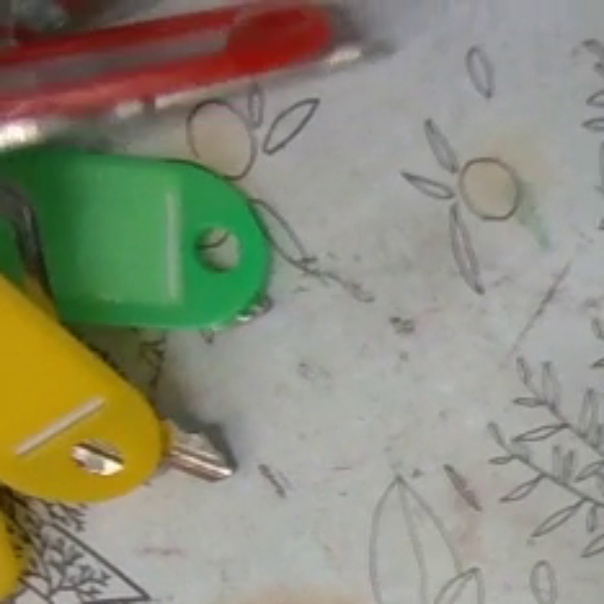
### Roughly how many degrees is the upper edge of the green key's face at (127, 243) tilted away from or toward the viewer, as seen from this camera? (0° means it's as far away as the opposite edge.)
Toward the viewer by 1 degree

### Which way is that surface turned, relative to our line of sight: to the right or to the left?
To the left

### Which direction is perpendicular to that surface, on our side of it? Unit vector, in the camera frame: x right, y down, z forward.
x=-0.31, y=0.05, z=-0.95

